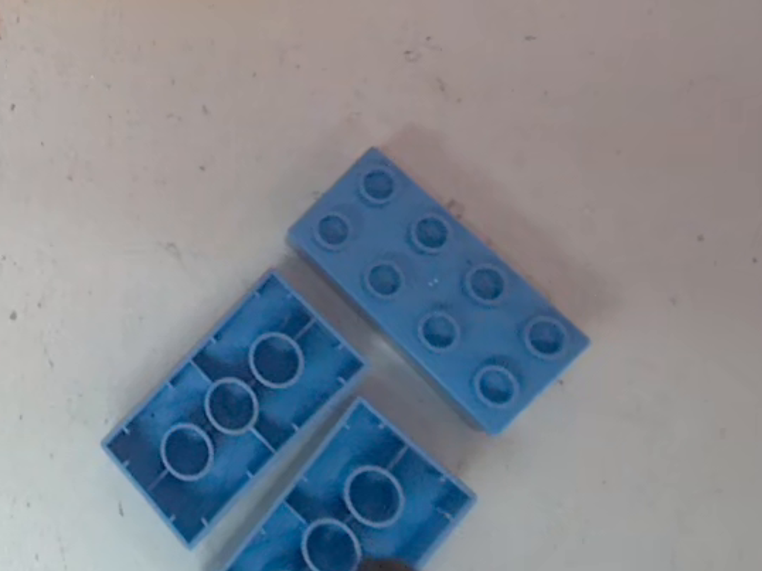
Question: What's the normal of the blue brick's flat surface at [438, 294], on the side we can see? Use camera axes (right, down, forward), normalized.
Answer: (0.15, -0.08, -0.99)

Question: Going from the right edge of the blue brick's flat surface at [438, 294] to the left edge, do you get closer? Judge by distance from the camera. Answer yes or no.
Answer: Yes

